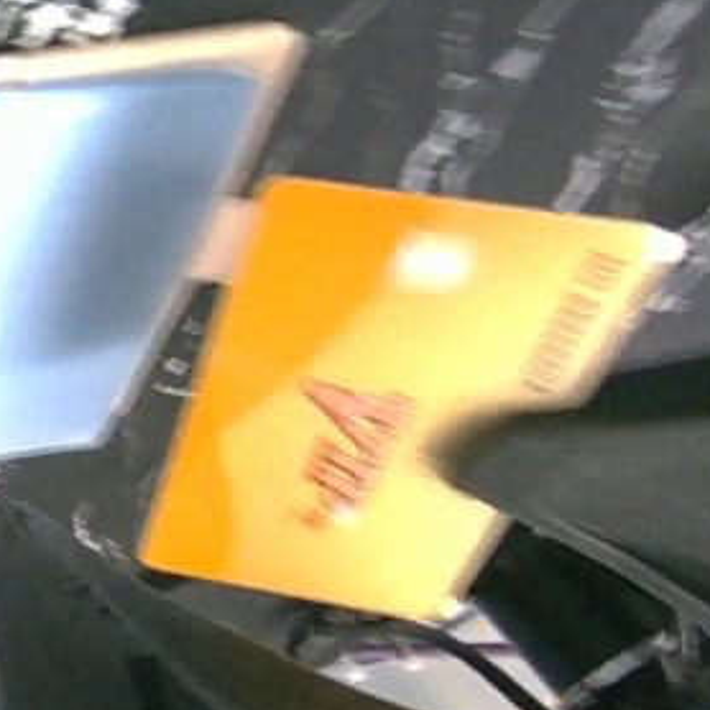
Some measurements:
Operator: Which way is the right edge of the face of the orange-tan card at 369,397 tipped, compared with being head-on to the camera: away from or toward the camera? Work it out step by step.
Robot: Normal (right, down, forward): x=0.25, y=0.62, z=-0.74
Result: Away.
